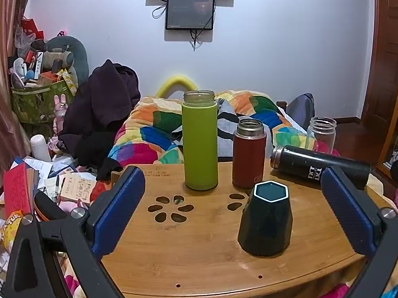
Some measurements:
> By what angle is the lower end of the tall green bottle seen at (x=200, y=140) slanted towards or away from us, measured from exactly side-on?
away from us by 24°
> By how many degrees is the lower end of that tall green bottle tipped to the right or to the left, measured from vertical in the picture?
to the right by 1°
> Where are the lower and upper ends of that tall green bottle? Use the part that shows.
(x=201, y=190) and (x=199, y=90)
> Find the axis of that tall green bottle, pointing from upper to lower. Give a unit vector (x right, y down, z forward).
[0.01, 0.91, 0.42]
